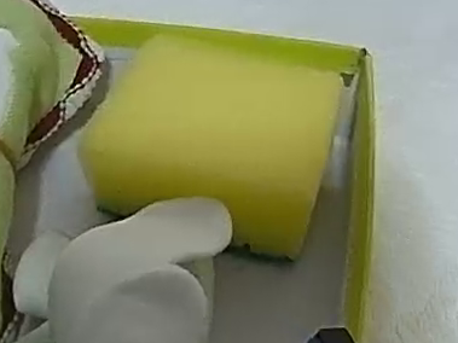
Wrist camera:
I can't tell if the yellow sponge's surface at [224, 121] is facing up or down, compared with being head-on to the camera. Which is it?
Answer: Up.
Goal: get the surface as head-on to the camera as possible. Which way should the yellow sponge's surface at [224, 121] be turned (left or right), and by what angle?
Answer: Turn it 1° right.
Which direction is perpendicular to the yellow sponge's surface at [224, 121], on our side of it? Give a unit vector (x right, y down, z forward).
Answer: [0.00, -0.64, -0.77]
